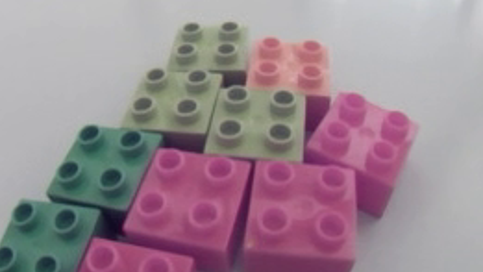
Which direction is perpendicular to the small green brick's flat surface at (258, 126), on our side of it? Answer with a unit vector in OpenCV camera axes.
(-0.02, -0.68, -0.74)
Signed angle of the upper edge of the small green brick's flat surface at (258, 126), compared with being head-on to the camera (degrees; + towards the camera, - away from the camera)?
-44
